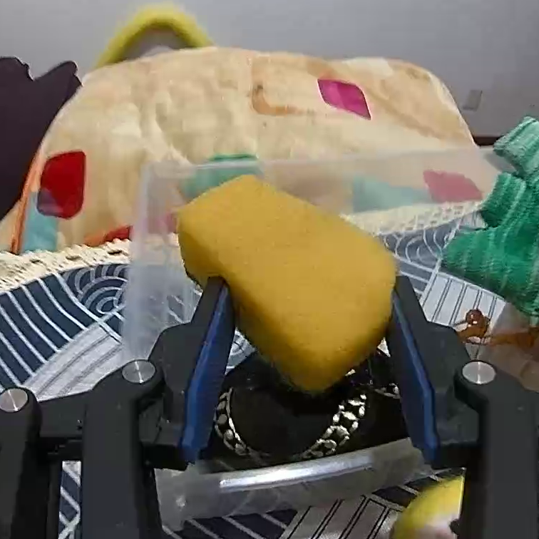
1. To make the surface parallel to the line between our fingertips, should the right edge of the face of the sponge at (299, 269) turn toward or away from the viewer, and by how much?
Turn it toward the viewer by 5°.
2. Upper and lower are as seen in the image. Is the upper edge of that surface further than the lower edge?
Yes.
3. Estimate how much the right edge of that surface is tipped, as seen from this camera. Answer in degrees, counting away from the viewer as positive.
6
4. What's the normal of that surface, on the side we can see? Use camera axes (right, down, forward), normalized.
(0.03, -0.53, -0.85)
